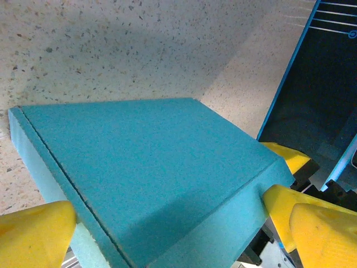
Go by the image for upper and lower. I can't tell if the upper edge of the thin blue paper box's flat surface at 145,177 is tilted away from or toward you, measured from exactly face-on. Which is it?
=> Away
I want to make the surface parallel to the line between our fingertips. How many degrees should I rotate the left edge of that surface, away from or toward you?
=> Turn it 19 degrees away from me
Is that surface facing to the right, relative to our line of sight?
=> Yes
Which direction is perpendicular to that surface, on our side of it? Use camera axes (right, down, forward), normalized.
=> x=0.32, y=-0.83, z=-0.46
